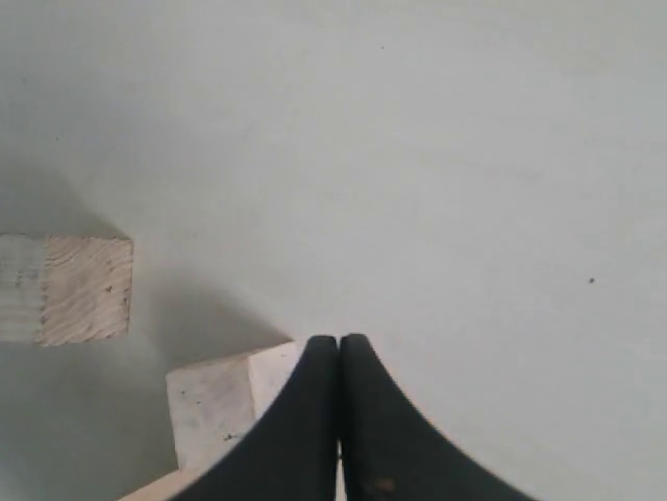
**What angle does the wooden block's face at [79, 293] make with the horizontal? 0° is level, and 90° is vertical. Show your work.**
Normal (right, down, forward): (0.91, 0.02, -0.41)
Up: (-0.42, -0.04, -0.91)
Result: 90°.

